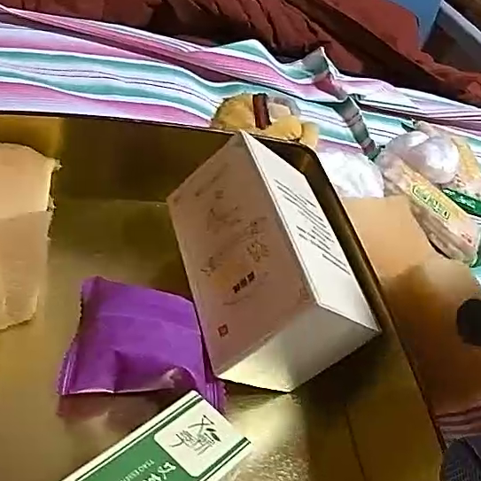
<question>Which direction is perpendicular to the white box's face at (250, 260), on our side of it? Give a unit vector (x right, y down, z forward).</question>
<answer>[-0.65, -0.32, -0.69]</answer>
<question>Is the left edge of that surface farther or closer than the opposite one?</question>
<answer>farther</answer>
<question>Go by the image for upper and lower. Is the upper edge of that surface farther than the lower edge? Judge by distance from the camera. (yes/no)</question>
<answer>yes</answer>
